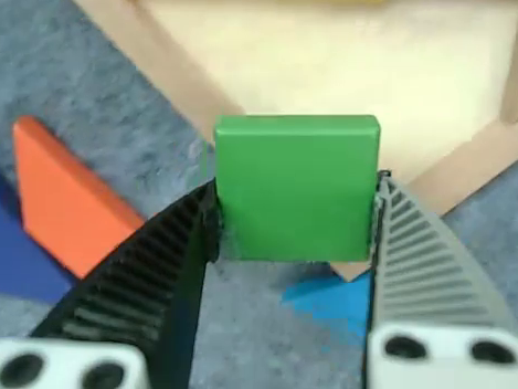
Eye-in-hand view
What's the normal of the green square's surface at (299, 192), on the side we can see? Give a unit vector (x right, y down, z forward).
[-0.11, 0.45, -0.88]
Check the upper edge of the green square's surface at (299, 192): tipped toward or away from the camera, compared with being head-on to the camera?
toward
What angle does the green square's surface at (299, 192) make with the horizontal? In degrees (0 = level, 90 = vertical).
2°
